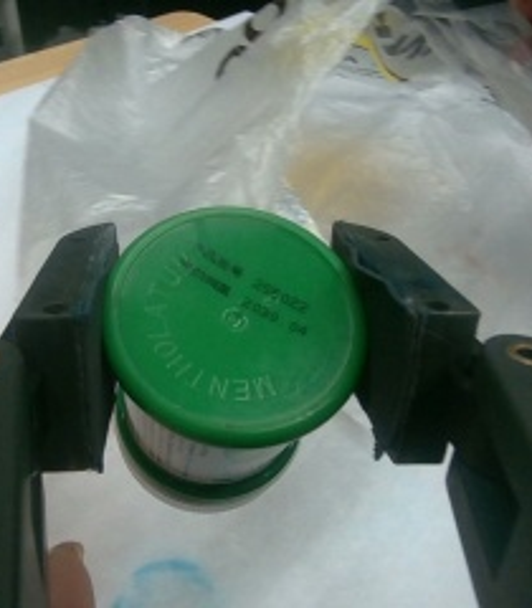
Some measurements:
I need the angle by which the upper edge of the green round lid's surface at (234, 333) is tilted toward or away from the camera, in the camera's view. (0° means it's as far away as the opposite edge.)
away from the camera by 25°
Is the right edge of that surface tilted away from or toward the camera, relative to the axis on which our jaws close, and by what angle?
away from the camera by 2°
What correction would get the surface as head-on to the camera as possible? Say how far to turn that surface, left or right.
turn it left by 6°
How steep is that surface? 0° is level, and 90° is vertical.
16°
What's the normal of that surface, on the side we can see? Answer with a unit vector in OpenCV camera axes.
(0.14, -0.46, -0.88)
